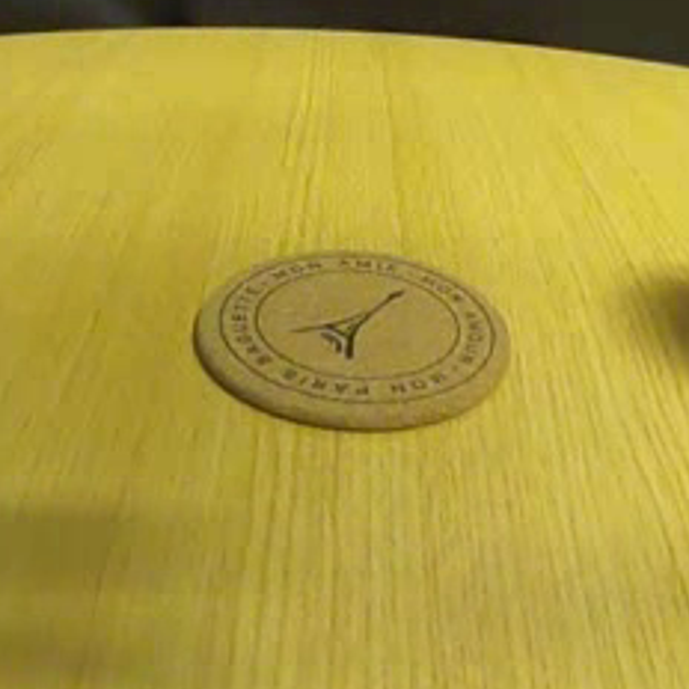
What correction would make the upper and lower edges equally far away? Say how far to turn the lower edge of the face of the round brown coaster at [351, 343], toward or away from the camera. turn it 54° away from the camera
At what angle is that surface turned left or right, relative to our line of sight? 7° right
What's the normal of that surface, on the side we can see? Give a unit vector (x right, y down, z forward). (0.07, -0.80, -0.59)
